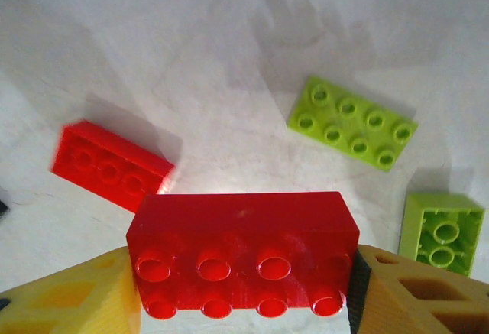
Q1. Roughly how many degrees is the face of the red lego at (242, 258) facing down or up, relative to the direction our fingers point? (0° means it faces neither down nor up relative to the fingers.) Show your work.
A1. Normal (right, down, forward): [0.01, 0.36, -0.93]
Fingers: [-0.01, -0.49, 0.87]
Result: 8° up

